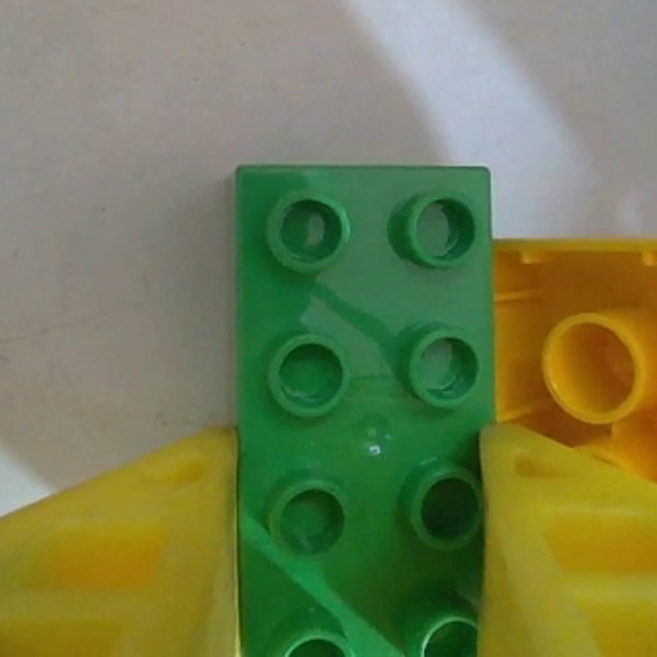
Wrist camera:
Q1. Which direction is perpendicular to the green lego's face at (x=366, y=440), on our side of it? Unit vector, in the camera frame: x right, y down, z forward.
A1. [0.10, 0.07, -0.99]

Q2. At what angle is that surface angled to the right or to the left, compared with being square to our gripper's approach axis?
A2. 10 deg to the right

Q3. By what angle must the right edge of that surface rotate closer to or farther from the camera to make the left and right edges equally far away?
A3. turn it 9 deg closer to the camera

